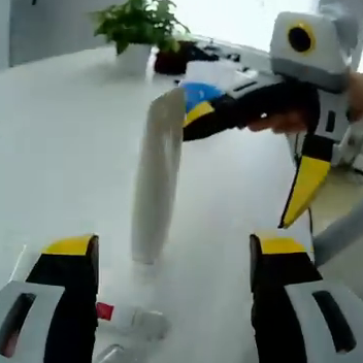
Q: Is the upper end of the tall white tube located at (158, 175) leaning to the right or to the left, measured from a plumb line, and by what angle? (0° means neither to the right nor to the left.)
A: 0°.
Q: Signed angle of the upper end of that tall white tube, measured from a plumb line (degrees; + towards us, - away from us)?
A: -2
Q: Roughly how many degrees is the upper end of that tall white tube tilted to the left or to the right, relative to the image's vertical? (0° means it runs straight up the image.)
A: Right by 9°.
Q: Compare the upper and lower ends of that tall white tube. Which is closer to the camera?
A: Upper.
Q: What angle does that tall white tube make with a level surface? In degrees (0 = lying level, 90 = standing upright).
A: 88°.
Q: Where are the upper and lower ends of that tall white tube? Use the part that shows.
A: (173, 87) and (144, 263)
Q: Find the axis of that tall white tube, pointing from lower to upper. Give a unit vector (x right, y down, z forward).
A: x=0.19, y=-0.76, z=-0.62
